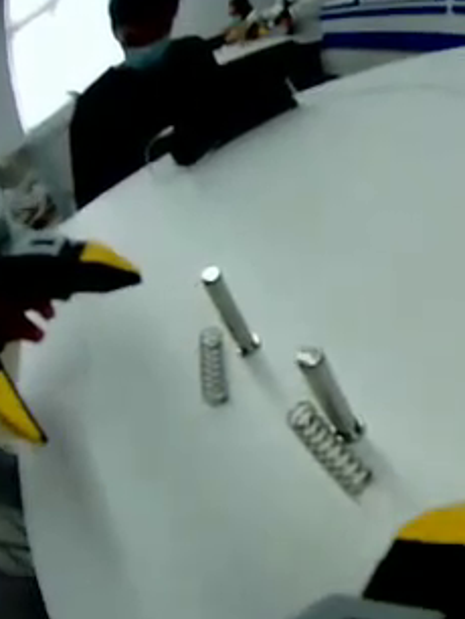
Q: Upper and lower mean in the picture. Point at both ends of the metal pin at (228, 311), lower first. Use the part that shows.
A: (252, 352) and (206, 268)
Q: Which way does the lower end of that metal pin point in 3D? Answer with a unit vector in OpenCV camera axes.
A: [0.41, 0.71, 0.58]
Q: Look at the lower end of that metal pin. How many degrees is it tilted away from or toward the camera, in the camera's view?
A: 36° away
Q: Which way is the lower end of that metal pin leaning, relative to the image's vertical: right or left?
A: right
